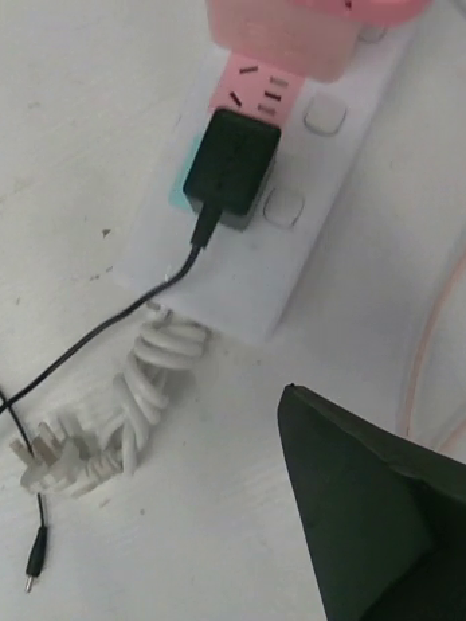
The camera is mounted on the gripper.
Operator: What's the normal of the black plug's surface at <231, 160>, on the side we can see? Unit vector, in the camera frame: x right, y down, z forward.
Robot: (-0.04, 0.01, -1.00)
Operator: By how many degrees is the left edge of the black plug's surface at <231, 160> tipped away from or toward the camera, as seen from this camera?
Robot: 3° away from the camera
